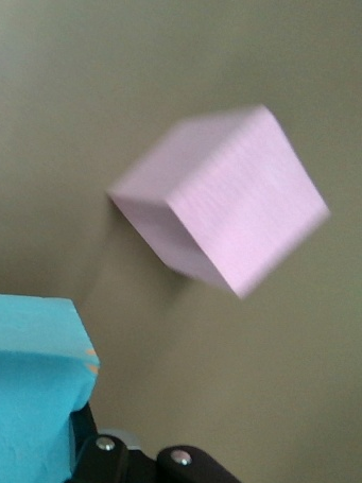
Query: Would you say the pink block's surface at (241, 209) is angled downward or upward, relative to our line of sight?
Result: Downward.
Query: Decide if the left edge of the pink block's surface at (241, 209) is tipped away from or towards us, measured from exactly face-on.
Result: Towards us.
